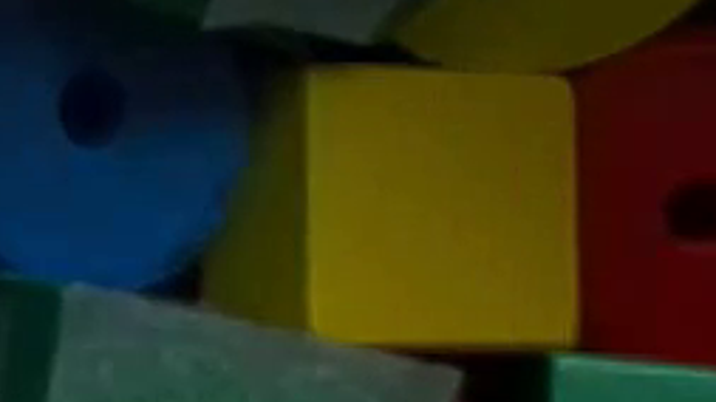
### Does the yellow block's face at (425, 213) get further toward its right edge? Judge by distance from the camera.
Yes

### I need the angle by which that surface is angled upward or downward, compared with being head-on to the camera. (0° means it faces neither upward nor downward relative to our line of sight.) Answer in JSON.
{"direction": "up", "degrees": 5}

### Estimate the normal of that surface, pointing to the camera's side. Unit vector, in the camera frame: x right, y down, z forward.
x=0.54, y=-0.08, z=-0.84

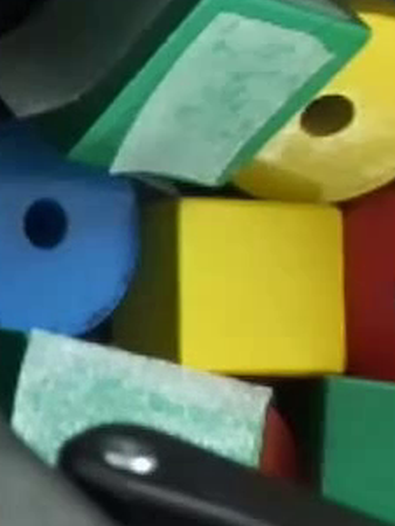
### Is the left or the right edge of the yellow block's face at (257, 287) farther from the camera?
The right edge

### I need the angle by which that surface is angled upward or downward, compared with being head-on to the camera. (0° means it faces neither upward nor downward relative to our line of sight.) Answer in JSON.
{"direction": "up", "degrees": 9}

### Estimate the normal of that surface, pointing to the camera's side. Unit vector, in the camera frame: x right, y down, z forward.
x=0.61, y=-0.14, z=-0.78

